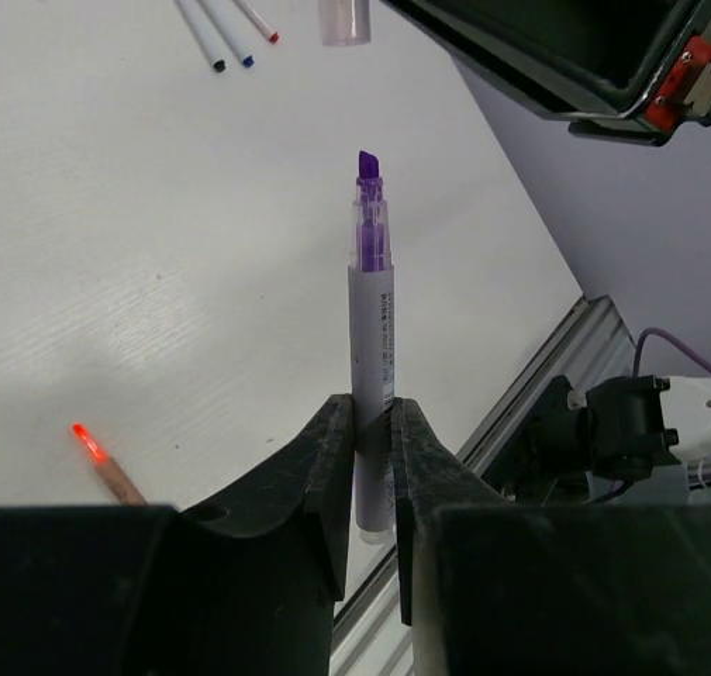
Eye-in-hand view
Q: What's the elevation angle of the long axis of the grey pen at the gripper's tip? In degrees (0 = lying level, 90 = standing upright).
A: 28 deg
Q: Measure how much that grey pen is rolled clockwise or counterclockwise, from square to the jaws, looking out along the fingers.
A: clockwise by 1 deg
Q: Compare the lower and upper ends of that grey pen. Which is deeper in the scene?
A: the lower end
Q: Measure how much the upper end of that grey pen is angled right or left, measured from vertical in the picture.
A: 0 deg
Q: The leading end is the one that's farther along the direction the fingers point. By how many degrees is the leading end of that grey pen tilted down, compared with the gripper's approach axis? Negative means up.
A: -57
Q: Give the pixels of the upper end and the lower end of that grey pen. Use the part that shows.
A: x=370, y=151 and x=372, y=543
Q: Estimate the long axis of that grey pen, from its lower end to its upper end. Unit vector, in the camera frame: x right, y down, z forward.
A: [-0.01, -0.96, -0.29]
